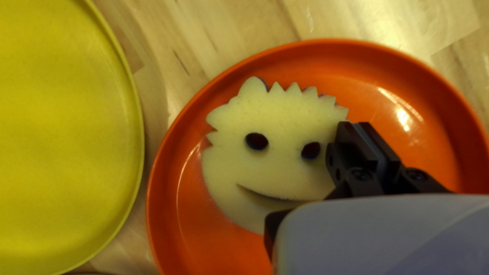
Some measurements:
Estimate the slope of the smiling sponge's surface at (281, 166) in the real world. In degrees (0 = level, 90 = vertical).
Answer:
8 degrees
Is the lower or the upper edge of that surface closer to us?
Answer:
Upper
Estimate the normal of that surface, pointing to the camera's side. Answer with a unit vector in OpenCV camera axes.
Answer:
[-0.18, 0.22, -0.96]
